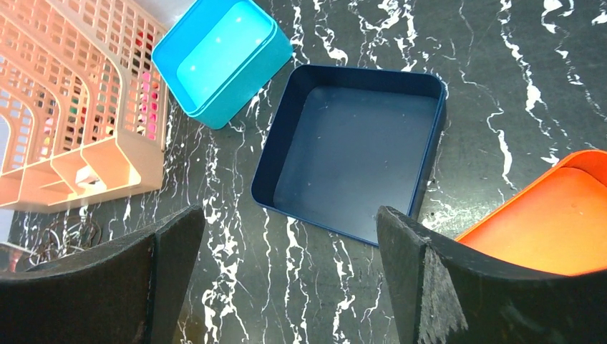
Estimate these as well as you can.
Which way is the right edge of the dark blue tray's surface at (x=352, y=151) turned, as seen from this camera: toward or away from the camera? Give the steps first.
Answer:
Normal (right, down, forward): [-0.42, -0.25, -0.87]
Result: toward
